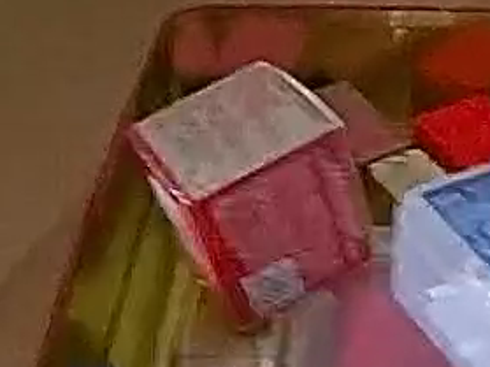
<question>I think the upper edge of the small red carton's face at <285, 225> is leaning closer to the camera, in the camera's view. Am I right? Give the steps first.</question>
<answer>Normal (right, down, forward): (0.38, 0.44, -0.81)
Result: yes</answer>
